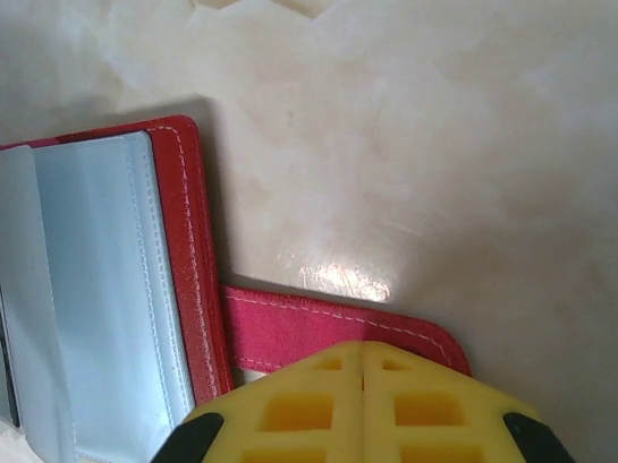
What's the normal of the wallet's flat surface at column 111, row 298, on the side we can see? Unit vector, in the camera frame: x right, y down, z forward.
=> (-0.50, 0.18, -0.85)
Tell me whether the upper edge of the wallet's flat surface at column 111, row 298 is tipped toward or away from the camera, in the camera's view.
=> Toward.
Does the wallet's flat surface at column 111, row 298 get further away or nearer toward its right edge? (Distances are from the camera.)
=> Nearer.
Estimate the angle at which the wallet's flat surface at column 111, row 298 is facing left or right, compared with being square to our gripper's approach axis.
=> 25° left.
